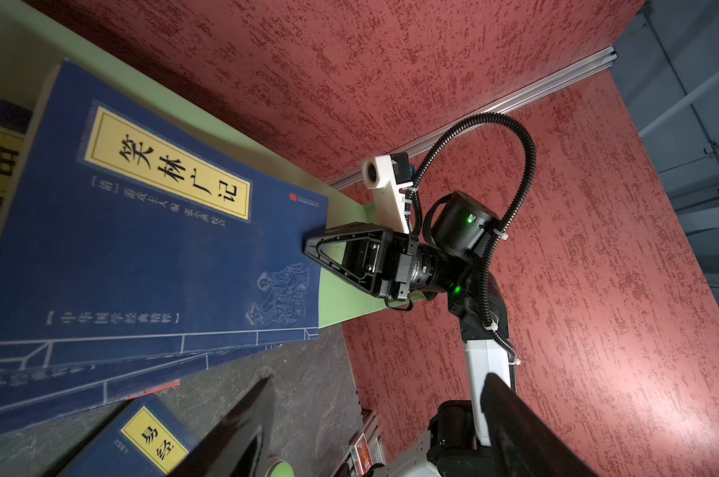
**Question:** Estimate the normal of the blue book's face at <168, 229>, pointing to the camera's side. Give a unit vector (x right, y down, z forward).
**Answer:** (0.85, -0.21, -0.48)

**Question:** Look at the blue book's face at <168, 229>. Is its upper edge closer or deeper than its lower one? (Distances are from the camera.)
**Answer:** deeper

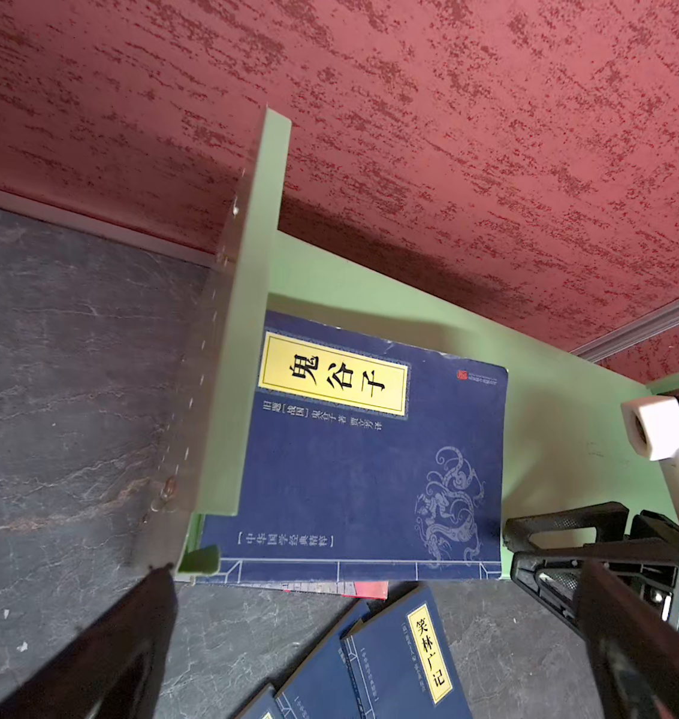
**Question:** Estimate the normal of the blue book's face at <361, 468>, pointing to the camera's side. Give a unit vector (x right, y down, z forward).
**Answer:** (0.38, -0.27, -0.89)

